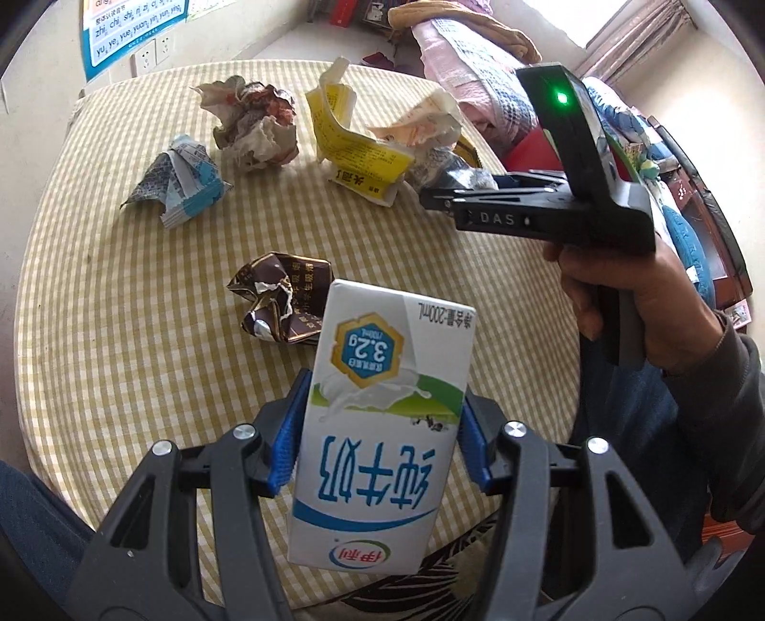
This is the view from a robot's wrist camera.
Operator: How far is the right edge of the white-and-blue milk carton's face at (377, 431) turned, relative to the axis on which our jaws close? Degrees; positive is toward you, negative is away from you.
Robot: -6
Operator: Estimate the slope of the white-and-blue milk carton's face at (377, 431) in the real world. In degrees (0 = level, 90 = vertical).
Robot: 17°.
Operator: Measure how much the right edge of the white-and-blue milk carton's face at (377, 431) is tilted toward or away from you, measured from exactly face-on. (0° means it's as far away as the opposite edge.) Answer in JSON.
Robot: {"direction": "away", "degrees": 7}
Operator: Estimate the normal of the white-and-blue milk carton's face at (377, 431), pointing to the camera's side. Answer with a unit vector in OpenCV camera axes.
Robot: [0.13, -0.20, -0.97]
